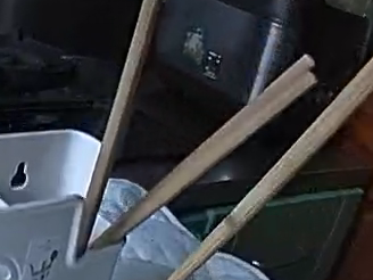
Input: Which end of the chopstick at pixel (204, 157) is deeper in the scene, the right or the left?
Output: Left.
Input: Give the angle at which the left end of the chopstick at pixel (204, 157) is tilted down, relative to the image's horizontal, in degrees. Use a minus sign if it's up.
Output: 40
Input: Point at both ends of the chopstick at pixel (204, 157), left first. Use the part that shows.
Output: (92, 252) and (316, 64)
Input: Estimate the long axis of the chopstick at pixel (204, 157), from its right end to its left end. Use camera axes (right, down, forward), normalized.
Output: [-0.73, 0.63, 0.25]
